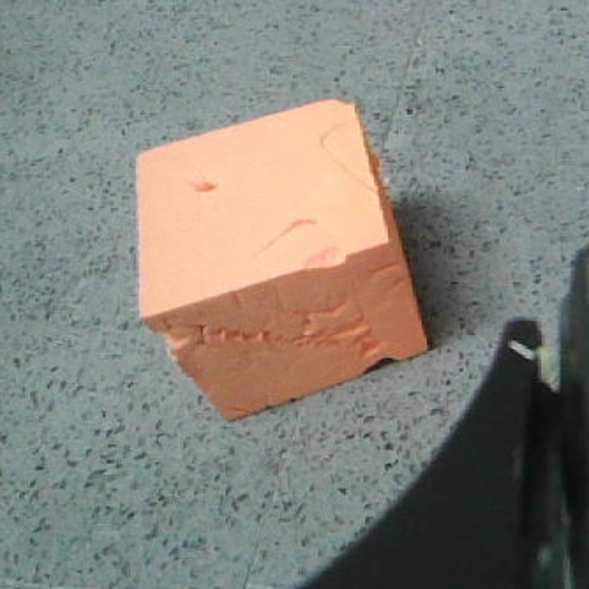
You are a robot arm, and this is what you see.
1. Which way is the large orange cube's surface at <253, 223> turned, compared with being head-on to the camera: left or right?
left
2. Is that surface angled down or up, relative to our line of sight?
up
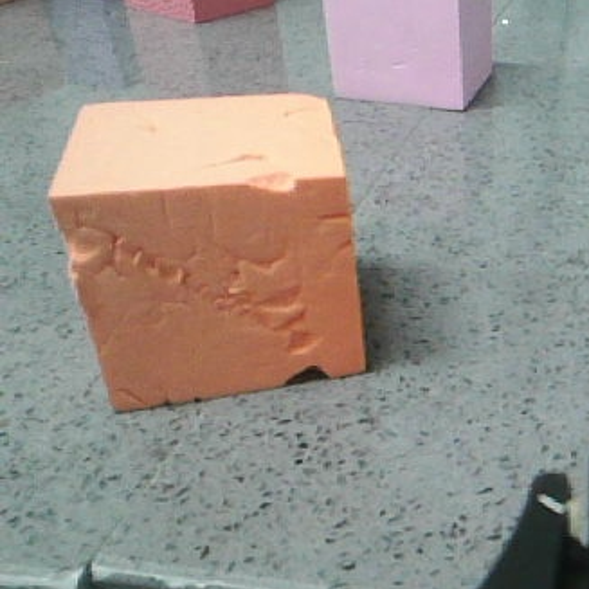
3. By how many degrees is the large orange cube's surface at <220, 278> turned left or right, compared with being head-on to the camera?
0°
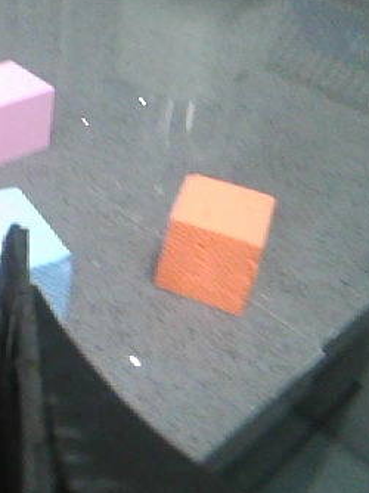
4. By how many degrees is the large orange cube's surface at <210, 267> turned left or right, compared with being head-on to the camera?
left by 15°
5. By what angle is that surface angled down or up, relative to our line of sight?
down by 35°
